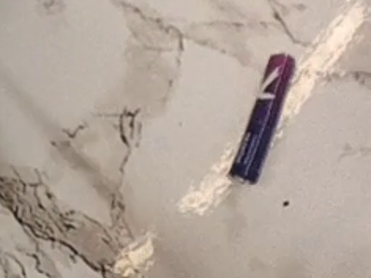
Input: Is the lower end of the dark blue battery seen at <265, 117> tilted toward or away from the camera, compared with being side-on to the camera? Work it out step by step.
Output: Ends: lower <242, 180>; upper <284, 53>
Axis, upper to lower (right, down, forward): (-0.37, 0.91, -0.17)
Result: toward the camera
